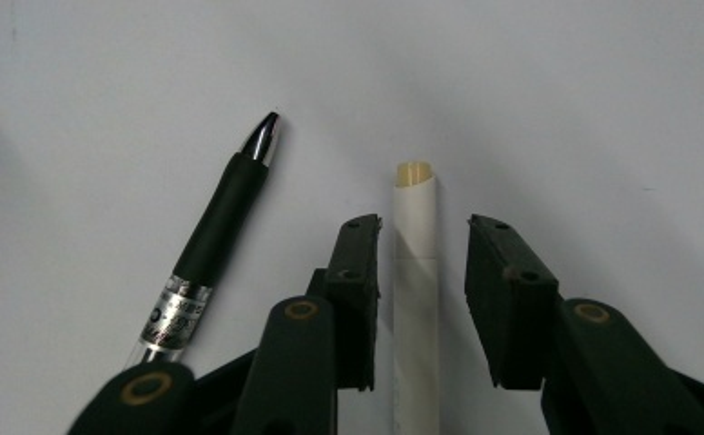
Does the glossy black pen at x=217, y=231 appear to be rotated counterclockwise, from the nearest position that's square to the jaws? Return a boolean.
false
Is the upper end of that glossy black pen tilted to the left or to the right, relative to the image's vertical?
right
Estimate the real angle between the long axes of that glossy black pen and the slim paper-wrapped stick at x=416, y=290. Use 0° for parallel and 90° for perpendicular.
22 deg
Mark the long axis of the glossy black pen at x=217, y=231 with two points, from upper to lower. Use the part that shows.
x=274, y=113 and x=152, y=365
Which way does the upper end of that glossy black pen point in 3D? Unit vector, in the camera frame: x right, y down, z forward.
[0.39, -0.91, 0.14]
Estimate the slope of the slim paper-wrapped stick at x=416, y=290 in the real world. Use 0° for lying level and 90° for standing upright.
1 deg
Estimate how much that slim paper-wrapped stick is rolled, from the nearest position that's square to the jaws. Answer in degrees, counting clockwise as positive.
0
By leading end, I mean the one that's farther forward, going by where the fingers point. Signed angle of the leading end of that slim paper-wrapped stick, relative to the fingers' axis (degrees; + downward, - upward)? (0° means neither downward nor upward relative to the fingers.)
-64
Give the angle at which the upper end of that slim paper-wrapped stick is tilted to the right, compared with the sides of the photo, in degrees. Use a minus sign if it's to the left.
0
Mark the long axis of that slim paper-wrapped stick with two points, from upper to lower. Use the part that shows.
x=415, y=162 and x=416, y=434
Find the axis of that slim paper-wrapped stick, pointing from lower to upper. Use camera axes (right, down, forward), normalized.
[0.02, -0.99, 0.14]
